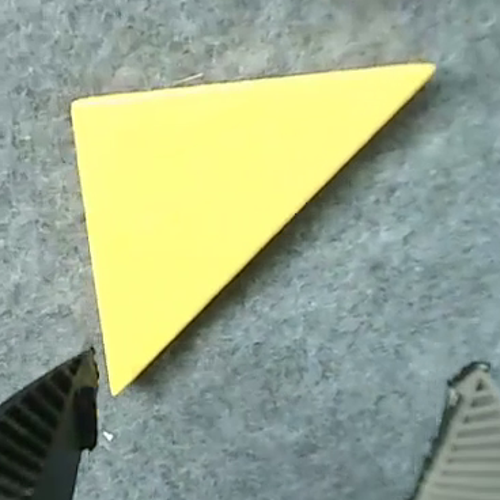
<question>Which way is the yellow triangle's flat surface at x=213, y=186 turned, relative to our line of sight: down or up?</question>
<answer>Down</answer>
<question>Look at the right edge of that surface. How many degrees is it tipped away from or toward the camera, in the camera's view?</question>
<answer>0 degrees</answer>
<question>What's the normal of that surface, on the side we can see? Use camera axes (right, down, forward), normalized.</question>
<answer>x=0.06, y=0.32, z=-0.95</answer>
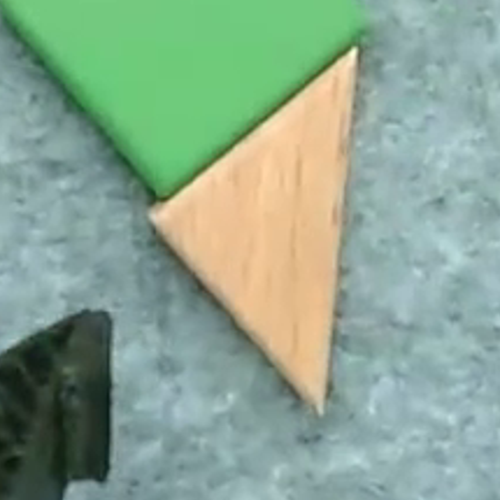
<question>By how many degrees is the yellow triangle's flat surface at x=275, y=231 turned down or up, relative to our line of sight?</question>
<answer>8 degrees down</answer>
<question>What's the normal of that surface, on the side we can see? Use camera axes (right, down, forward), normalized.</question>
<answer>x=0.18, y=0.15, z=-0.97</answer>
